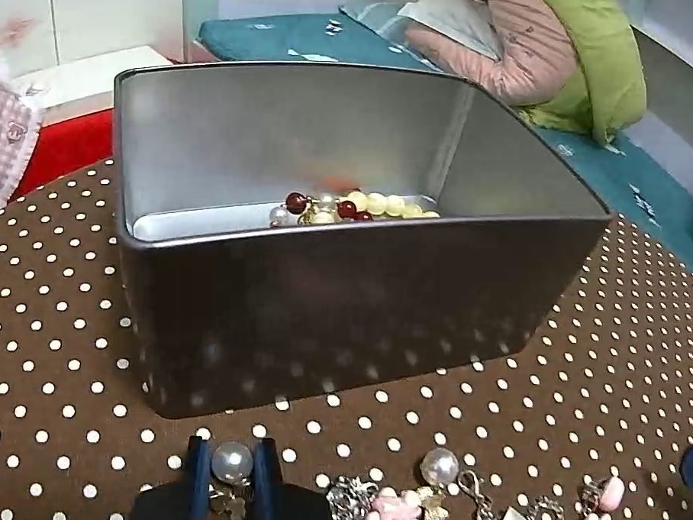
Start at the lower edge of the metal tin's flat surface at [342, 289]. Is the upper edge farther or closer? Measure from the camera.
Closer.
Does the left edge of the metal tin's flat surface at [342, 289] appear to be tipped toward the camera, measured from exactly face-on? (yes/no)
Yes.
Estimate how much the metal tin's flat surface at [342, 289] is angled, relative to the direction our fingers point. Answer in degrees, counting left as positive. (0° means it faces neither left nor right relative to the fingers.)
-14
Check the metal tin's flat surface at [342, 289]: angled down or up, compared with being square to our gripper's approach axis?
Down.
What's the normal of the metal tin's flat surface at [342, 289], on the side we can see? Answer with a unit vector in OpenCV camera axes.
[0.35, 0.69, -0.63]
